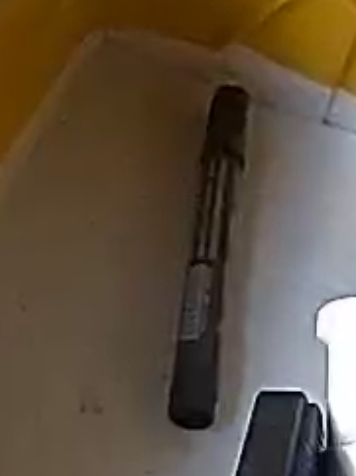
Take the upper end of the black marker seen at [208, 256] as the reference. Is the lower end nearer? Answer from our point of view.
Yes

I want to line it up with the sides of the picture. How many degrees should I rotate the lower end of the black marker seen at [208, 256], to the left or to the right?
Turn it 7° right

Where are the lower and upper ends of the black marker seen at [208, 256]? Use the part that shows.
[188, 430] and [231, 83]

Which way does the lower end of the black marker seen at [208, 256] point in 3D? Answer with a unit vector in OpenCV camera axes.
(-0.12, 0.78, -0.61)

